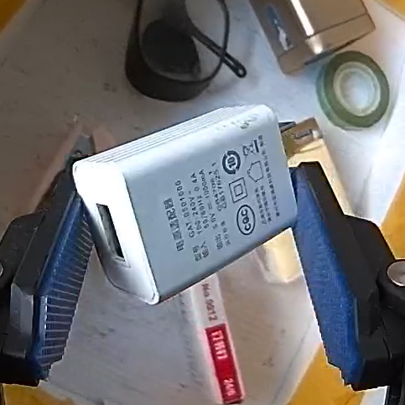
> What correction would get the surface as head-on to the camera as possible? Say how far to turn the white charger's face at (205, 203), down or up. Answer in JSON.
{"turn": "up", "degrees": 4}
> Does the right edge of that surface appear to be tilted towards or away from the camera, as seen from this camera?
Away
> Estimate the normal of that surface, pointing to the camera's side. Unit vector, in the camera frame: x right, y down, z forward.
x=0.60, y=0.05, z=-0.80
